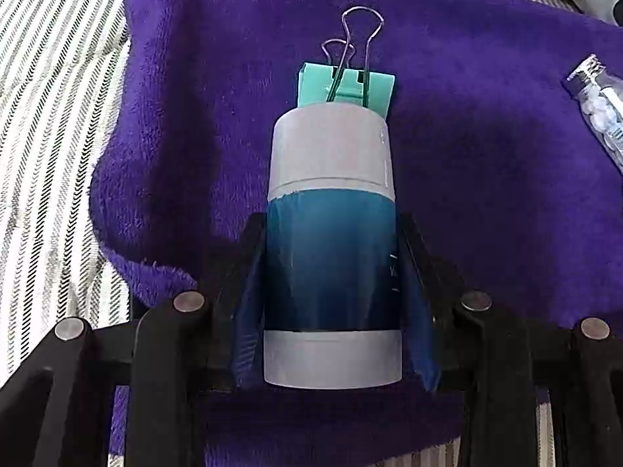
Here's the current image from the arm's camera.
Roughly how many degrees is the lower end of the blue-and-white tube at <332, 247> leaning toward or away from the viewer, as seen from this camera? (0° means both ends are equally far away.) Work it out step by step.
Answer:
Ends: lower <332, 389>; upper <332, 103>
Axis, upper to lower (right, down, forward): x=-0.01, y=0.98, z=-0.19
Result: 10° toward
